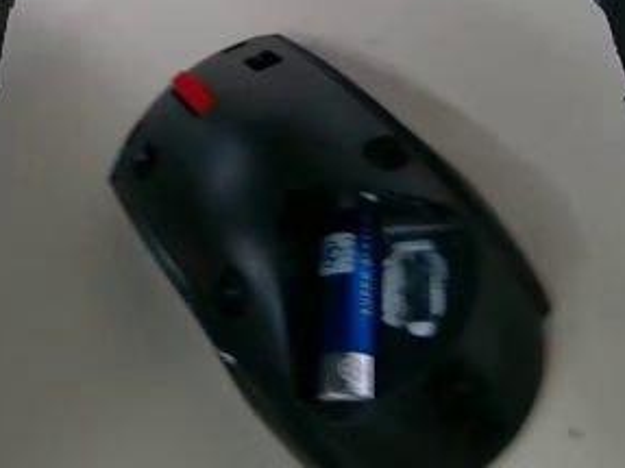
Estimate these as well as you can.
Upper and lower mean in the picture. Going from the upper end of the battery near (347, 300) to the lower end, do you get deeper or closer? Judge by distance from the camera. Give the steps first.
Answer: Ends: lower (347, 403); upper (348, 204)
Axis, upper to lower (right, down, forward): [-0.04, 0.96, -0.27]
Result: Closer.
